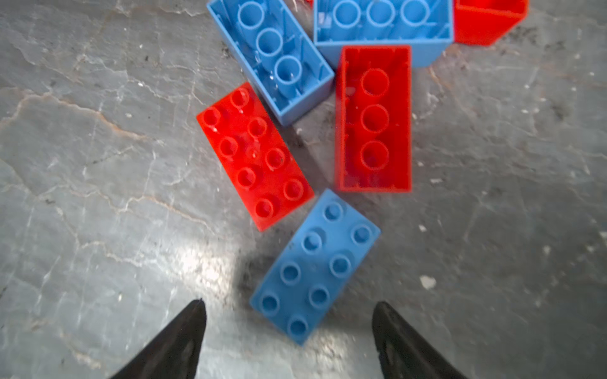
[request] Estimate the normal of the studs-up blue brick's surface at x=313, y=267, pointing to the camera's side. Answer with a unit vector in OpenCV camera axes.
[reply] [0.06, -0.05, -1.00]
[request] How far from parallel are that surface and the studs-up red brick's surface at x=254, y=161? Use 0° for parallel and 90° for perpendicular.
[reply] 3 degrees
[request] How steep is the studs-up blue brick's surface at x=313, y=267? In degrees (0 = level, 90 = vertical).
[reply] 3 degrees
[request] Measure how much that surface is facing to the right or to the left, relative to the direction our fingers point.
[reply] 1 degree left
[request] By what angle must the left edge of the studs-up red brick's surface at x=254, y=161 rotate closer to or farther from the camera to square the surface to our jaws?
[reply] turn it 3 degrees closer to the camera
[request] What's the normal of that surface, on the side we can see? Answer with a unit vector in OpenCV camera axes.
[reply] [0.01, -0.07, -1.00]
